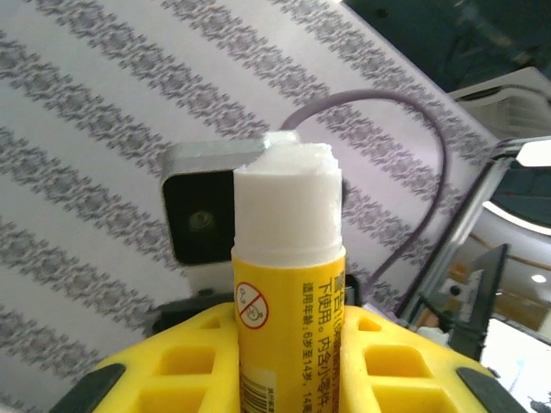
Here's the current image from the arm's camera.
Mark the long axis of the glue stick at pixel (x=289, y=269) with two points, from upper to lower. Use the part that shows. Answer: (x=283, y=143) and (x=296, y=412)
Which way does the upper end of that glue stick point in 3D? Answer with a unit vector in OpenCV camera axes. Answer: (-0.05, -1.00, -0.08)
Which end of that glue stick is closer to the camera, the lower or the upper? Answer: The upper end
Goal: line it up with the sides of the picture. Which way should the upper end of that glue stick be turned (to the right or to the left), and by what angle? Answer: Turn it 3° to the right
